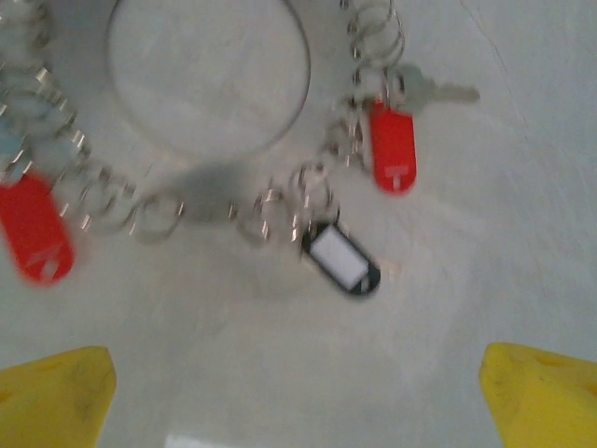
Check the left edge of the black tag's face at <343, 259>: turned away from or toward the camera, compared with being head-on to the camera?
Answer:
Toward the camera.
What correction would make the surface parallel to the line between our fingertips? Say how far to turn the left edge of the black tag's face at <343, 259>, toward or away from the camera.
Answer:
Turn it away from the camera by 11 degrees.
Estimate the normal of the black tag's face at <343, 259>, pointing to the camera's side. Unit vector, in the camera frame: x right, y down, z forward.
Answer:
[0.21, 0.15, -0.97]
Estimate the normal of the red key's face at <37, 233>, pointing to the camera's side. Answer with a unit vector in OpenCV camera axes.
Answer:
[0.18, -0.02, -0.98]
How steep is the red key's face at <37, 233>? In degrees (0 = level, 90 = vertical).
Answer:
8 degrees.
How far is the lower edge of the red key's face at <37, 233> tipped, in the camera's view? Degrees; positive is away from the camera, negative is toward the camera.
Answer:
0
